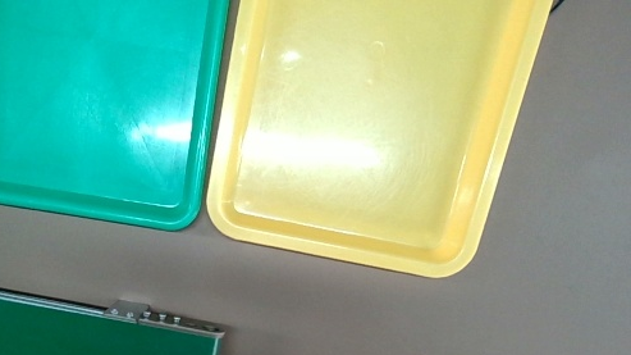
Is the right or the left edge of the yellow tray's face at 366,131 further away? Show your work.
Normal (right, down, forward): (0.12, -0.03, -0.99)
Result: Right

